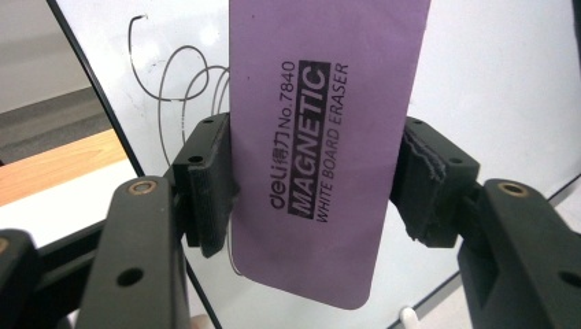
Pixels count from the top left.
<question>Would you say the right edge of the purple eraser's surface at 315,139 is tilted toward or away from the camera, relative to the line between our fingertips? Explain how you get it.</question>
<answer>Normal (right, down, forward): x=-0.24, y=0.26, z=-0.94
Line between the fingertips: x=1.00, y=0.00, z=0.00
Result: Toward.</answer>
